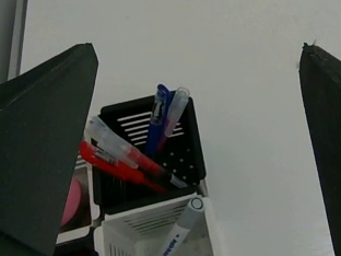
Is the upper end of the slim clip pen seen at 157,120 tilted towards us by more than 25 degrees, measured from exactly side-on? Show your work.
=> Ends: upper 166,85; lower 149,156
Axis, lower to upper (right, down, forward): x=0.19, y=-0.81, z=-0.56
Result: Yes
